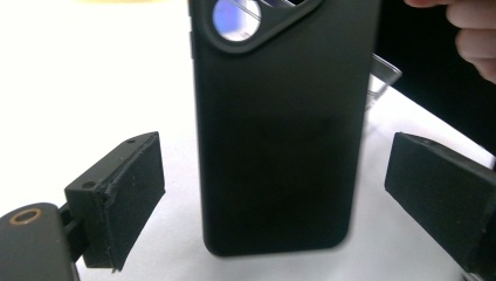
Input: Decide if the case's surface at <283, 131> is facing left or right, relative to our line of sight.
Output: Right.
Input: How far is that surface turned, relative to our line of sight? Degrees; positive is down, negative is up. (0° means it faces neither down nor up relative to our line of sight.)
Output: 13
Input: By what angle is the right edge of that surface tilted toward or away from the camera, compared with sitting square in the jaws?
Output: Away by 7 degrees.
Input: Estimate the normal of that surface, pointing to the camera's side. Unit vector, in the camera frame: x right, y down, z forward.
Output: (0.13, 0.24, -0.96)
